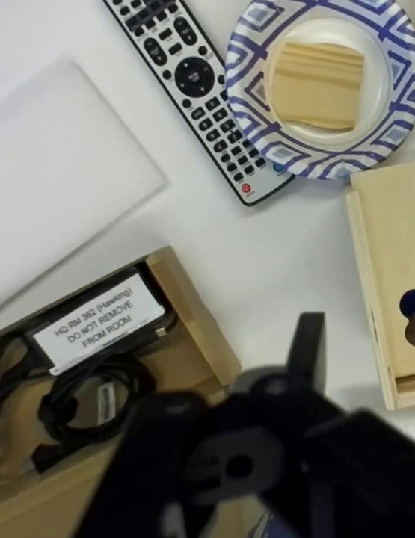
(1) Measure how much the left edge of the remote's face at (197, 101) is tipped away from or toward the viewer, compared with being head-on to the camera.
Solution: 15 degrees away from the viewer
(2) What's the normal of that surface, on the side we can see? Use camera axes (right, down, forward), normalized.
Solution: x=-0.25, y=0.15, z=-0.96
